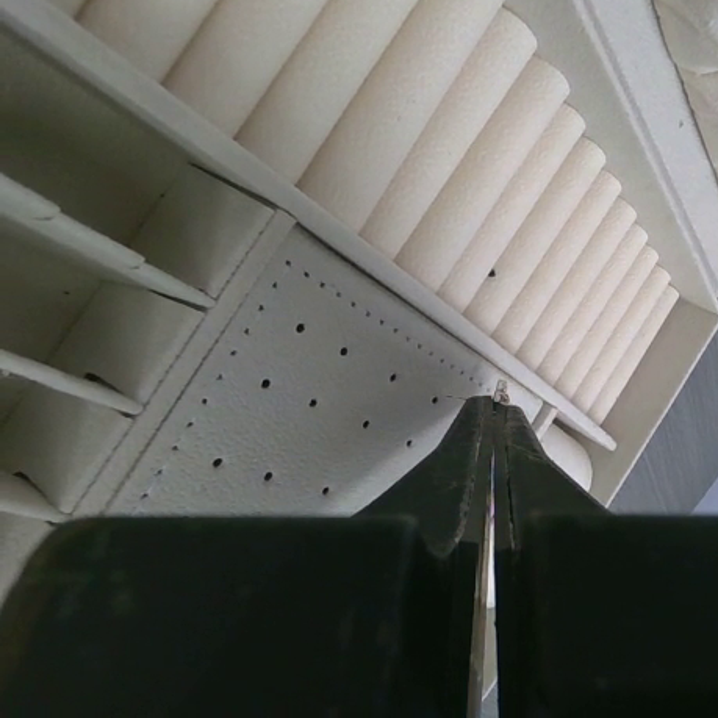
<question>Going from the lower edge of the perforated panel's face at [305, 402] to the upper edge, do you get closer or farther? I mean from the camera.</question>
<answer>closer</answer>
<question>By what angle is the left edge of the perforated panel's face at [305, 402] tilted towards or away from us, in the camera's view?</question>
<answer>36 degrees towards</answer>
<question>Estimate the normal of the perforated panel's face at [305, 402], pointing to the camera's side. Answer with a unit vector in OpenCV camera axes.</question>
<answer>[0.58, 0.38, -0.72]</answer>
